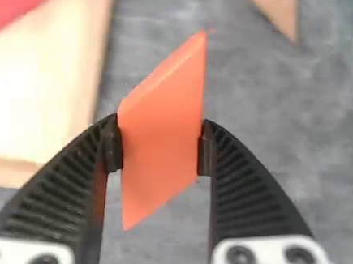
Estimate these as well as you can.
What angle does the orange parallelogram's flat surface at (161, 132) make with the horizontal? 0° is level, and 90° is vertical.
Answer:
17°
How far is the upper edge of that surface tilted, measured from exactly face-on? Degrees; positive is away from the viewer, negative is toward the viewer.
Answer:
-33
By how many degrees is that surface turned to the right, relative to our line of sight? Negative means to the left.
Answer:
-3
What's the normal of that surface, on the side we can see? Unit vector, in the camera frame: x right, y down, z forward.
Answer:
(0.00, 0.54, -0.84)
